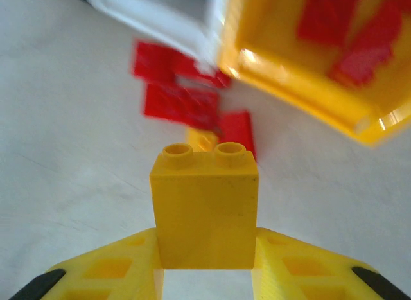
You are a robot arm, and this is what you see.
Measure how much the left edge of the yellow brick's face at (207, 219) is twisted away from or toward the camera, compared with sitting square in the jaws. 3 degrees away
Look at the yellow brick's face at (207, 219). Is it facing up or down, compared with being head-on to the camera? down
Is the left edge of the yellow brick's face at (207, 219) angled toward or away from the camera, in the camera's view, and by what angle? 3 degrees away
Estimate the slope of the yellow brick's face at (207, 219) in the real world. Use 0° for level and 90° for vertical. 17 degrees
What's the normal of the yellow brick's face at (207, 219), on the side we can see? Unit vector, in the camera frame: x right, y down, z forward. [-0.05, 0.35, -0.94]
